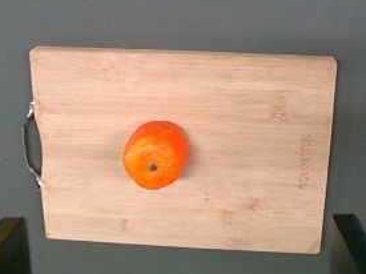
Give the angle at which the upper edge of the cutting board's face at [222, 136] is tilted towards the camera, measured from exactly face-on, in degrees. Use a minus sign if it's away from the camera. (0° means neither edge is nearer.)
25
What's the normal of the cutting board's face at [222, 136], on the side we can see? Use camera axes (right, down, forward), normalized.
x=-0.12, y=0.42, z=-0.90
